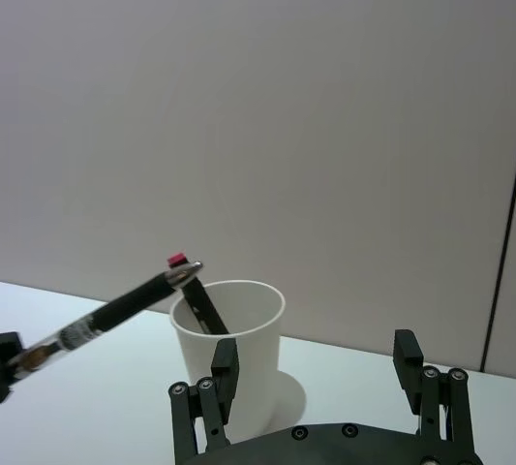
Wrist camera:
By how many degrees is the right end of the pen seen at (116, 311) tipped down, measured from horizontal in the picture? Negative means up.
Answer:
-30
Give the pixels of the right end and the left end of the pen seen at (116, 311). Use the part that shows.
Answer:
(201, 262) and (9, 372)
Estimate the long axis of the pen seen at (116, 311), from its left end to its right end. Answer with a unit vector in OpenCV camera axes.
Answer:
(0.86, -0.50, -0.07)
